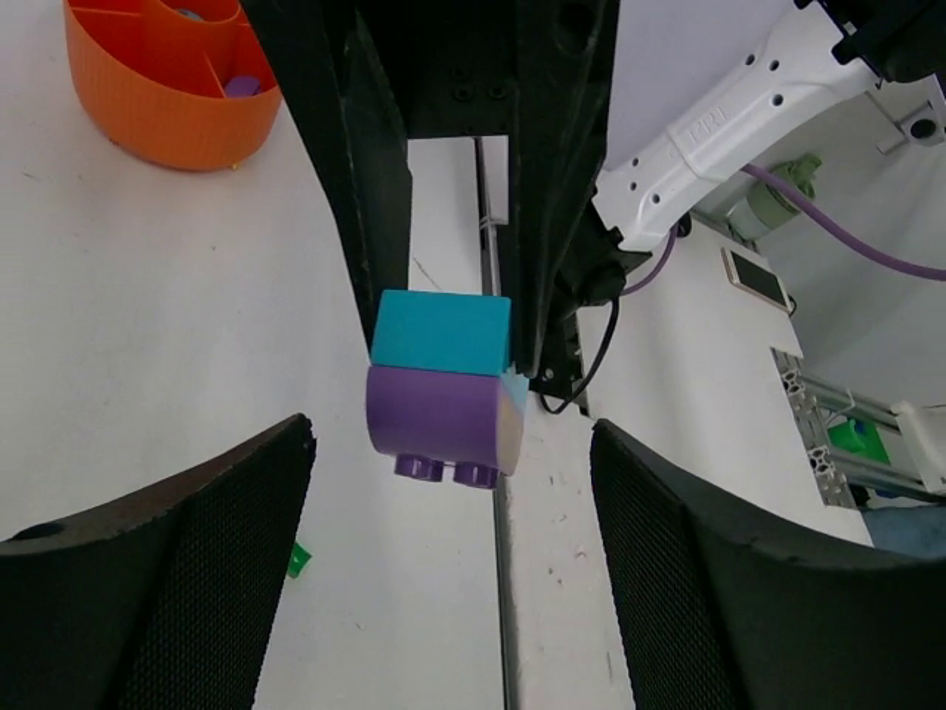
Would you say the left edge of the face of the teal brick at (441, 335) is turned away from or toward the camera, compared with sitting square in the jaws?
away
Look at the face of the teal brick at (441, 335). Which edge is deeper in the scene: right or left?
left
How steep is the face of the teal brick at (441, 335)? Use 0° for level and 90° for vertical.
44 deg
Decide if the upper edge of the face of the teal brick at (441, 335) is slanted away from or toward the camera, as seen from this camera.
away
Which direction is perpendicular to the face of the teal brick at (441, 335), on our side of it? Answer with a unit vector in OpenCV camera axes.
[-0.15, -0.22, -0.96]
